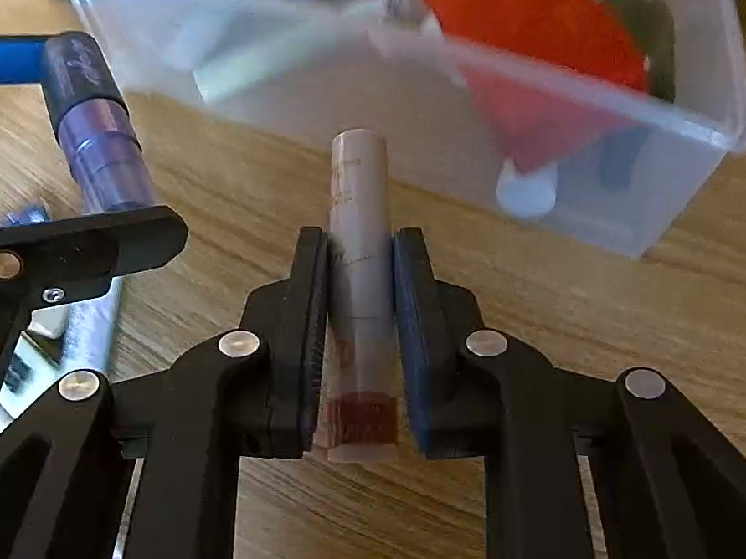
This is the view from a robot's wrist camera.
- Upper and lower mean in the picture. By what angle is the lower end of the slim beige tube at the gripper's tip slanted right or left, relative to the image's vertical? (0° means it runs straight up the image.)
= 0 degrees
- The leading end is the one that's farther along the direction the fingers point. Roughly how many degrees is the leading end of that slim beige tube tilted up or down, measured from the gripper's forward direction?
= 31 degrees up
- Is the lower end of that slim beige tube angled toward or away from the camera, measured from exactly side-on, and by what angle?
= 27 degrees toward
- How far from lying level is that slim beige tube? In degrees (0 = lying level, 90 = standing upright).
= 2 degrees
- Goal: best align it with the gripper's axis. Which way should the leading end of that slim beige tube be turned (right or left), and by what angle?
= turn it 1 degree left
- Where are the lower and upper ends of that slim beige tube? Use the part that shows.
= column 359, row 460 and column 362, row 130
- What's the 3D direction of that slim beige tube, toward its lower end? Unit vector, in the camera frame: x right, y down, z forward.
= (0.01, 0.90, -0.44)
